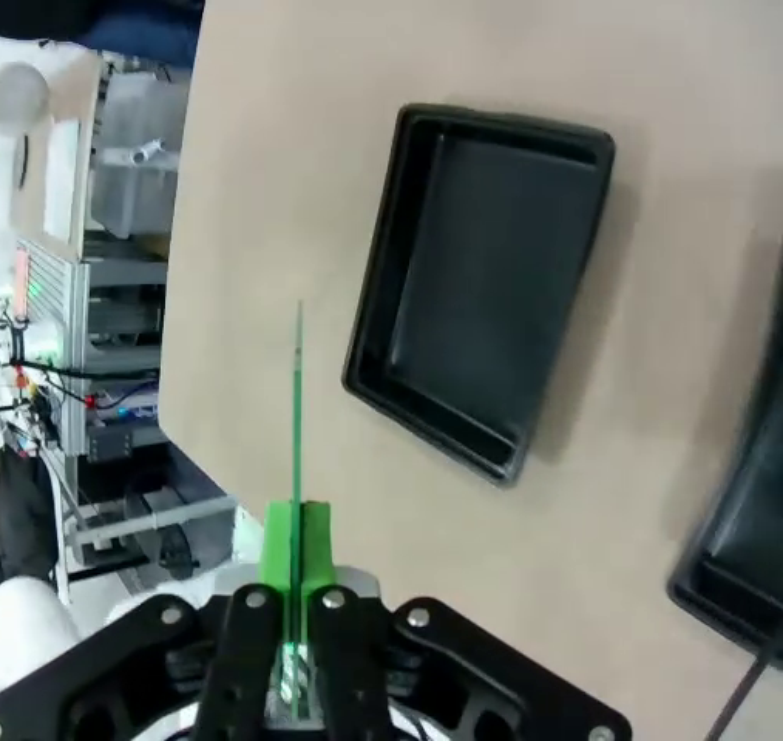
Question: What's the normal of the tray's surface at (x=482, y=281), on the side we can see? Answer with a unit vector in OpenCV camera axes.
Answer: (-0.66, 0.07, -0.74)

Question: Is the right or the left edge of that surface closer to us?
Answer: The right edge

